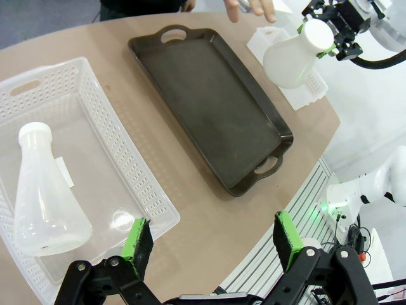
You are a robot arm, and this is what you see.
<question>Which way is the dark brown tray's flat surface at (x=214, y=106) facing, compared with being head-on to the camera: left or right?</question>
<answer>Right.</answer>
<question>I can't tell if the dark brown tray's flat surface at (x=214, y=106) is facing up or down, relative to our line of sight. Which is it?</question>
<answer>Up.</answer>
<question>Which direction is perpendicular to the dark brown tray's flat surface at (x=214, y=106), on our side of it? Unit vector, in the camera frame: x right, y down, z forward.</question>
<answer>x=0.49, y=-0.35, z=-0.80</answer>
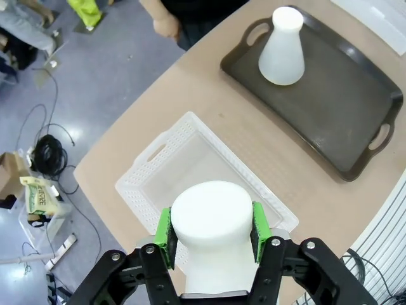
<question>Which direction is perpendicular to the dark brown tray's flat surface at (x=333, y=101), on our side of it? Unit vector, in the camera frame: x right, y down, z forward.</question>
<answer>x=-0.19, y=-0.18, z=-0.96</answer>
